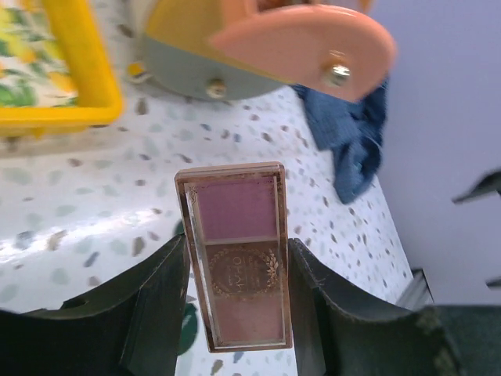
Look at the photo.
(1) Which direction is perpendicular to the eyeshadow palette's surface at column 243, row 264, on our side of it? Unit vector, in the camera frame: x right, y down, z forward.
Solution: x=-0.02, y=0.37, z=-0.93
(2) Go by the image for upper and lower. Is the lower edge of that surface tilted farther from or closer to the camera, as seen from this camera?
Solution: Farther.
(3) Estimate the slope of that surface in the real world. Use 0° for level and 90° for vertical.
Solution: 59°.
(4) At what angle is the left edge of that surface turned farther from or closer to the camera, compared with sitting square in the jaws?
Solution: Farther by 1°.
